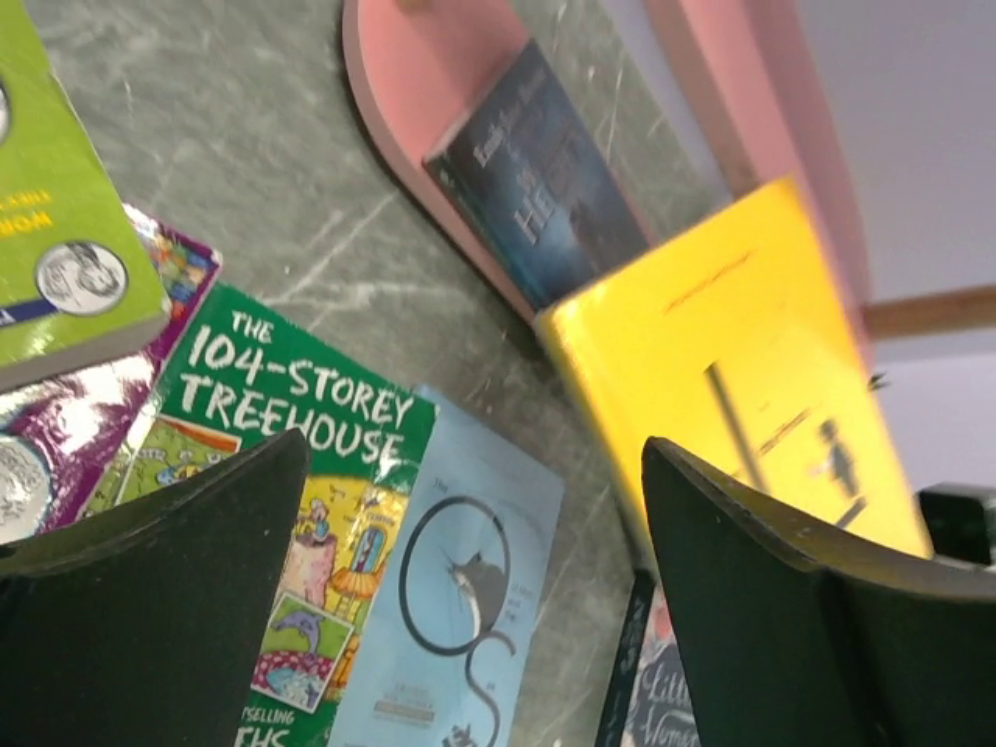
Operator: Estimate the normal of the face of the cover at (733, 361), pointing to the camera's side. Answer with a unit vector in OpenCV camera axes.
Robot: x=0.45, y=-0.06, z=-0.89
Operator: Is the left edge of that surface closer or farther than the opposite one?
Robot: Closer
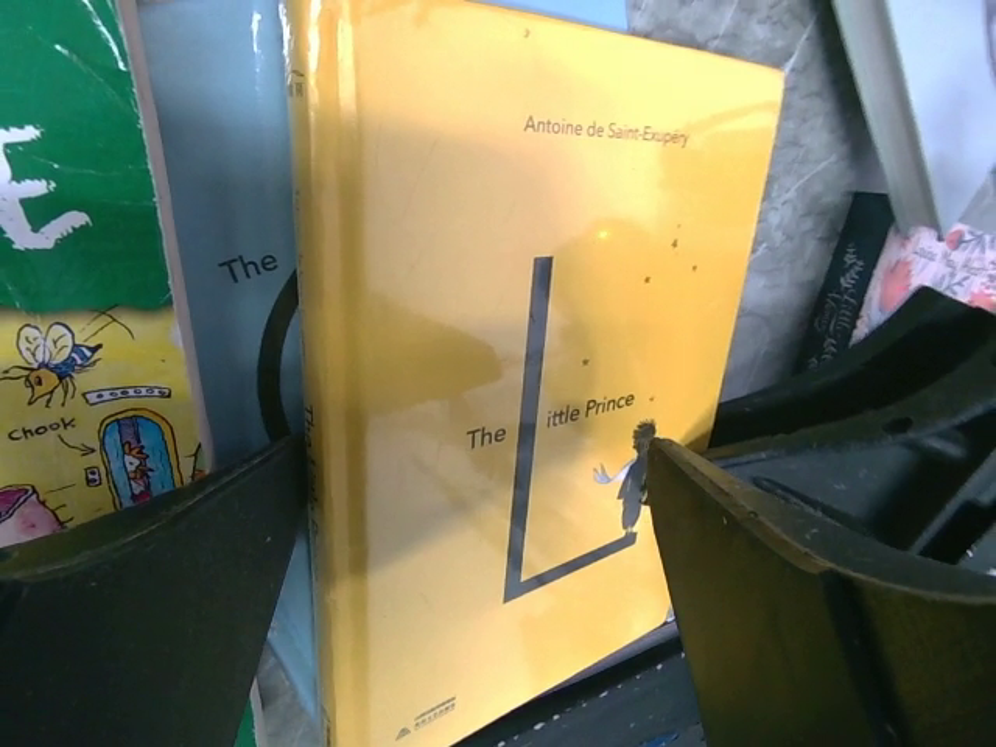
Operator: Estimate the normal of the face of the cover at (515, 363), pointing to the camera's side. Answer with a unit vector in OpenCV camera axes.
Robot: x=0.57, y=0.32, z=-0.75
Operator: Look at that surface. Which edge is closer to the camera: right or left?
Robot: The left edge
